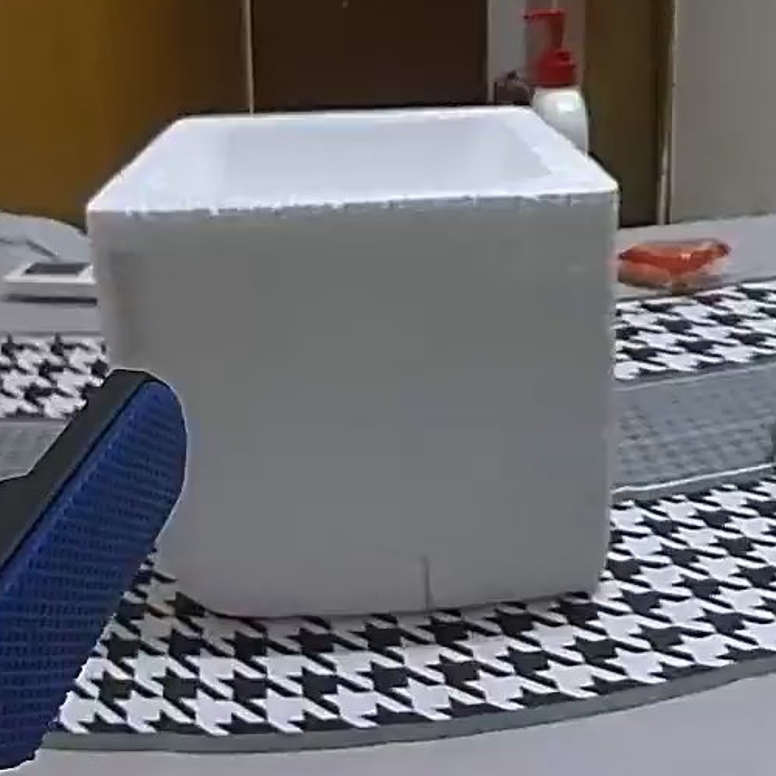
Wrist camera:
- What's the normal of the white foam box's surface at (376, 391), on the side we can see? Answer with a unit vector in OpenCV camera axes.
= (0.11, 0.41, -0.90)
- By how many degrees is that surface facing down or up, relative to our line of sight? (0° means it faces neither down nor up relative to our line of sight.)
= Down by 25 deg
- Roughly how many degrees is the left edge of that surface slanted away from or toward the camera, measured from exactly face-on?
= Toward by 6 deg
